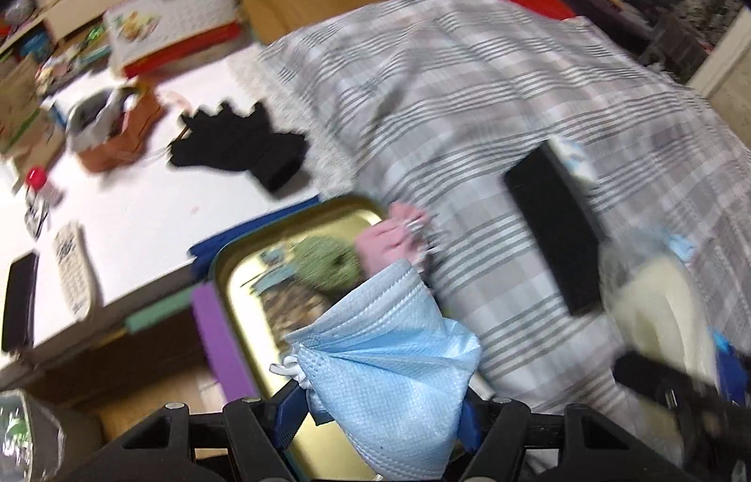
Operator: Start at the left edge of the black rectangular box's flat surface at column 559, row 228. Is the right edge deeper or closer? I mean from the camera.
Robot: closer
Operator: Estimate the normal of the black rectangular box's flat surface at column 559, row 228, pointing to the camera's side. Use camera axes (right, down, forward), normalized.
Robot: [-0.79, 0.03, -0.62]
